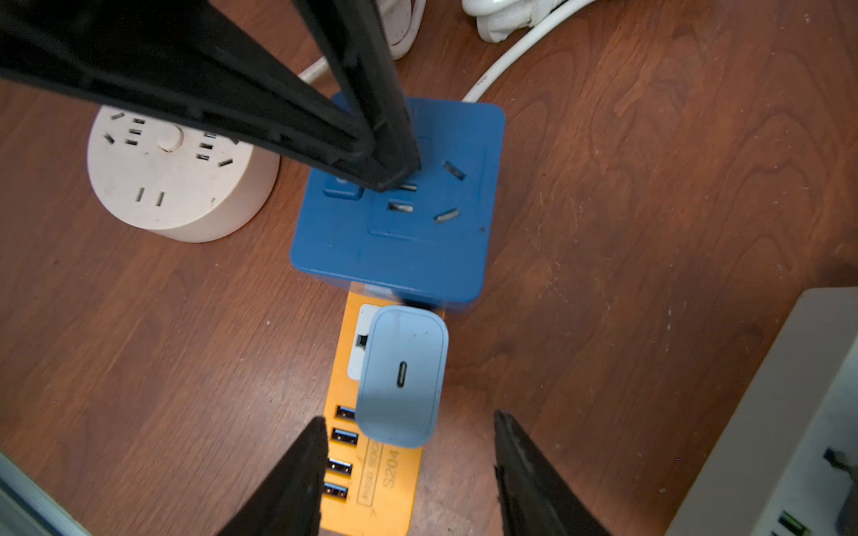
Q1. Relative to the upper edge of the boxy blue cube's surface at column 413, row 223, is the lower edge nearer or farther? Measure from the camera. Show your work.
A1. Normal (right, down, forward): [-0.05, -0.24, -0.97]
Result: Nearer

